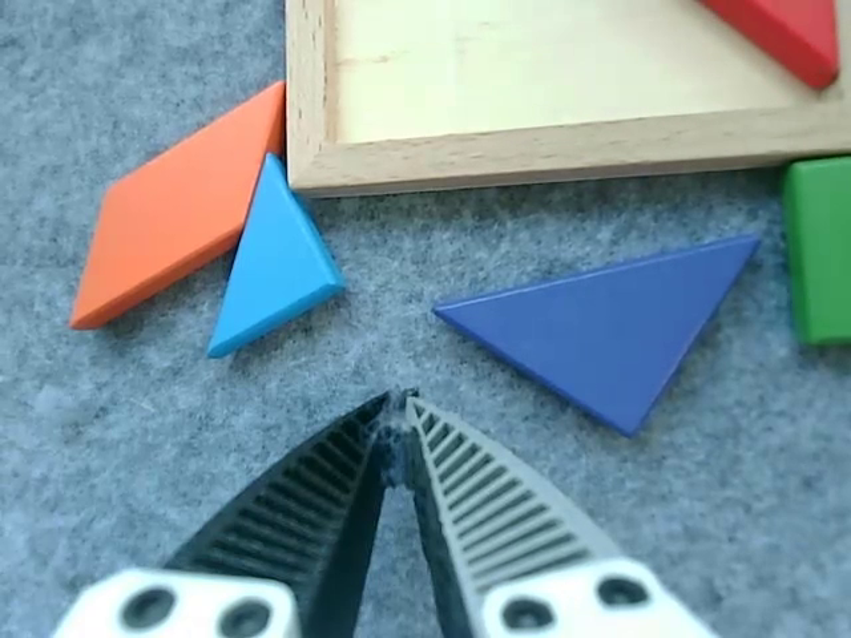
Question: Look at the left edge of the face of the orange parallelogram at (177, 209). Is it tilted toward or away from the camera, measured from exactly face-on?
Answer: away

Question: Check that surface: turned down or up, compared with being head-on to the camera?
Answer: up

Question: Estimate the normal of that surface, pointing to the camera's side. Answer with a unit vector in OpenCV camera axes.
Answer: x=-0.18, y=-0.07, z=-0.98

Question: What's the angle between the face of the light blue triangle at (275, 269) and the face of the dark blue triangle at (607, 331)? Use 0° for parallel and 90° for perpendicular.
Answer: 1 deg

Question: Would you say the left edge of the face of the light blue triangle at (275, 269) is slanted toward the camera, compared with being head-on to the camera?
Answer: no

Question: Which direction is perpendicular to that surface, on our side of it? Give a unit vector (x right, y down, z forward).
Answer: x=-0.17, y=-0.07, z=-0.98

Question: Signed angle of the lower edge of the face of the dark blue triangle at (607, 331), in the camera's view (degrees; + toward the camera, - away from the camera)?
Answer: 3

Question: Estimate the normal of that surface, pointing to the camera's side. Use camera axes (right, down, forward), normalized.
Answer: x=-0.17, y=-0.07, z=-0.98

